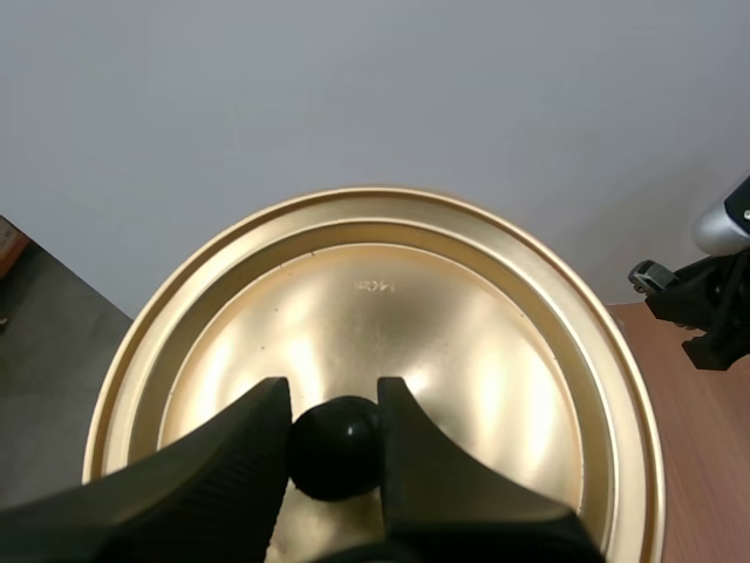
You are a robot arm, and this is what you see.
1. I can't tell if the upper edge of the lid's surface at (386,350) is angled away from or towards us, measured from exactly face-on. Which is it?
Away
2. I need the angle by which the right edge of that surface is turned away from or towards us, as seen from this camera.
6° towards
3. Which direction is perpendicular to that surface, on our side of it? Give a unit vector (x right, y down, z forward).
(-0.13, -0.32, -0.94)
